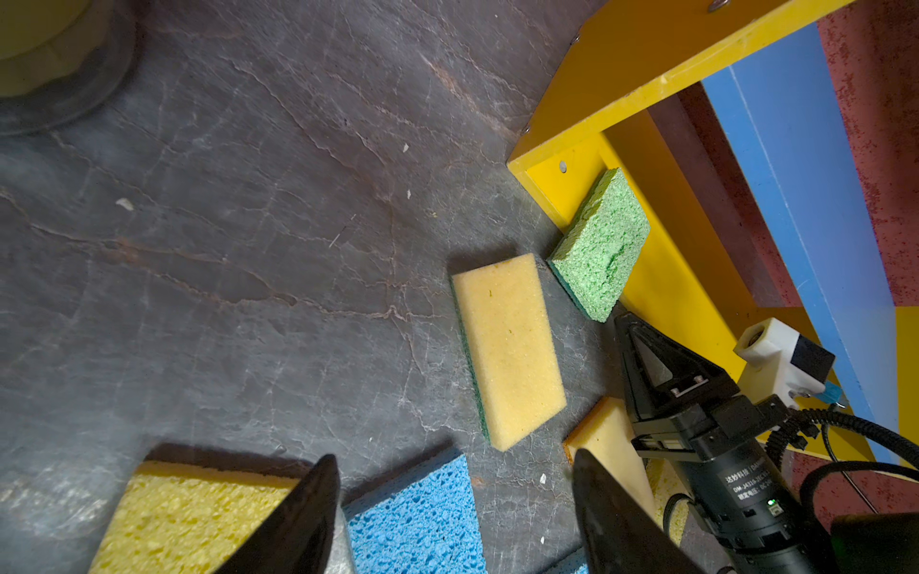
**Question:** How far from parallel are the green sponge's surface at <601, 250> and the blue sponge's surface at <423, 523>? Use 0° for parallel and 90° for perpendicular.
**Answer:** 7 degrees

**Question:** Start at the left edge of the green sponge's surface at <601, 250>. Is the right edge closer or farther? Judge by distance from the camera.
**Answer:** Farther

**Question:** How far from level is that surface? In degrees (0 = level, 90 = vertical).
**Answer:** 6 degrees

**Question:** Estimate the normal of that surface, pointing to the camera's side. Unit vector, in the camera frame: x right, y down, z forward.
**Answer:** (0.48, 0.00, -0.88)

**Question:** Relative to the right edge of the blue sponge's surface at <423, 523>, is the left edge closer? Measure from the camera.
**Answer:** Yes

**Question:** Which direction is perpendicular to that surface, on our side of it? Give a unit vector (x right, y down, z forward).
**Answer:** (0.55, -0.07, -0.83)

